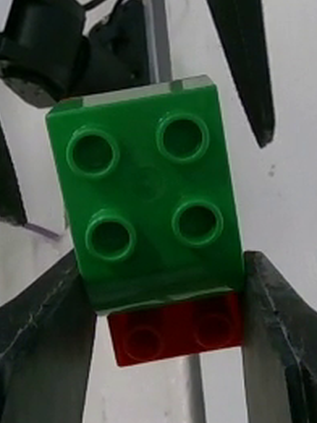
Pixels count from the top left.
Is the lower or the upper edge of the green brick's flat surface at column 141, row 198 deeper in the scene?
lower
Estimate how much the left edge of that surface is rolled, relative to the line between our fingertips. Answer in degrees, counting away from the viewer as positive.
-6
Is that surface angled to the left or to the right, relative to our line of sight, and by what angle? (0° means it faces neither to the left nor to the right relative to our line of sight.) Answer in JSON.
{"direction": "right", "degrees": 1}
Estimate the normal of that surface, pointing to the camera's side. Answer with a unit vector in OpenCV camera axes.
[0.03, 0.36, -0.93]
